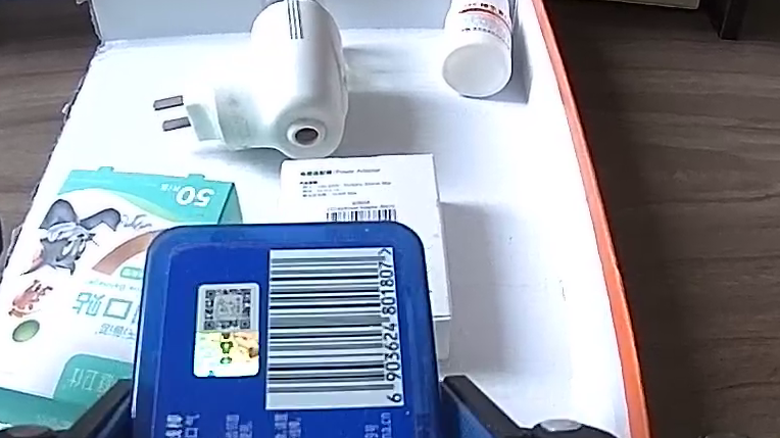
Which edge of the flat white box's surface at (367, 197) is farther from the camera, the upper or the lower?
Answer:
the upper edge
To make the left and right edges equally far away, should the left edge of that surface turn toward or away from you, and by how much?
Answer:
turn it 3° toward me
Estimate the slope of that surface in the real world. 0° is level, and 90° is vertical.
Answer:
1°
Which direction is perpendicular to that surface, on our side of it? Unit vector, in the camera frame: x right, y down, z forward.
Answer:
[-0.02, -0.66, -0.75]
